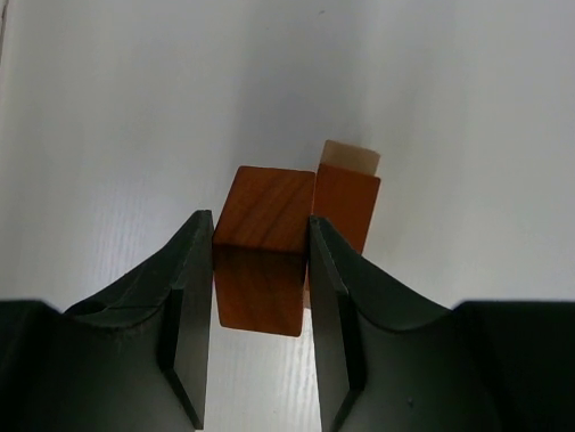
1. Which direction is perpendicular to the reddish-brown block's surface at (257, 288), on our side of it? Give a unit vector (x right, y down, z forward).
(-0.10, 0.65, -0.75)
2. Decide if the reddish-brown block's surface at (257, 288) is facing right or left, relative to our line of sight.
left
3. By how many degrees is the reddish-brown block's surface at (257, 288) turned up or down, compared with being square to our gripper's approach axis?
14 deg up
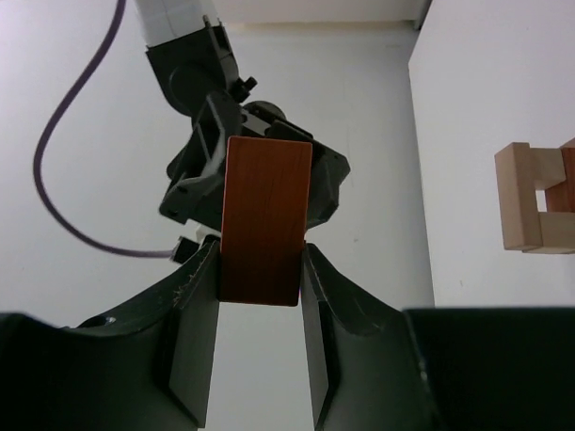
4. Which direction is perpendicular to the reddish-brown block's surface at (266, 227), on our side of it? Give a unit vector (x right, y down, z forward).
(0.05, 0.10, -0.99)
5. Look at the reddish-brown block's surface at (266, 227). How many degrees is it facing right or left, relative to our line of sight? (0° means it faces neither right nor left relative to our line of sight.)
0 deg
